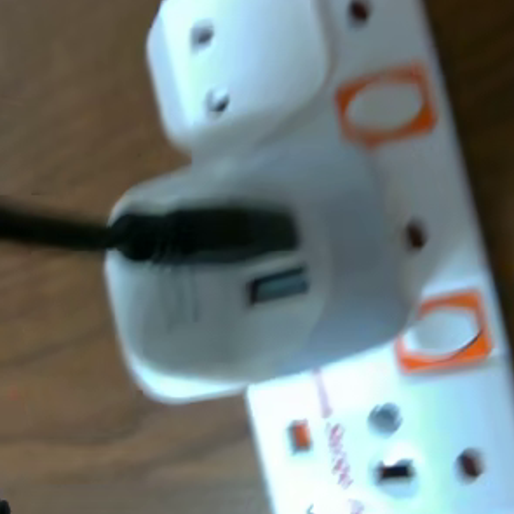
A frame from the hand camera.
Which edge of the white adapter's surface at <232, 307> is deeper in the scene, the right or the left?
Left.
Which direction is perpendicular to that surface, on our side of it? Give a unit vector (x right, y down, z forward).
(-0.44, 0.06, -0.89)
